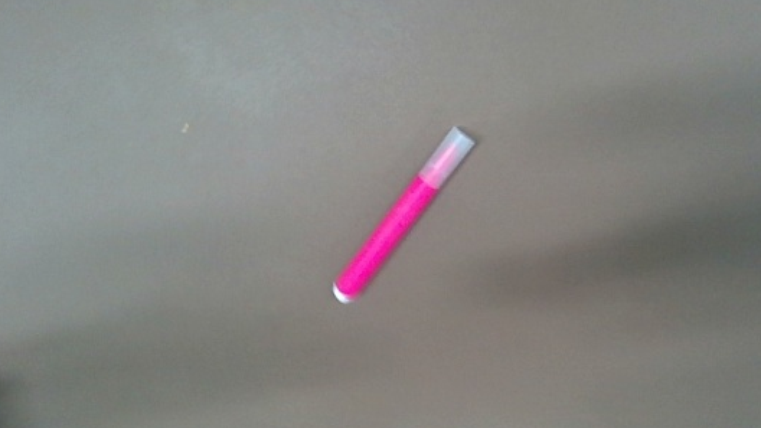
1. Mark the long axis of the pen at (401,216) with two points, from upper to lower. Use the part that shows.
(465,132) and (338,300)
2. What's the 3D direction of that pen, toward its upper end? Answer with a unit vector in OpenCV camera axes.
[0.58, -0.77, -0.26]
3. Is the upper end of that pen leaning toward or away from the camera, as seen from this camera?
toward
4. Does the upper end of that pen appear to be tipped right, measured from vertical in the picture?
yes
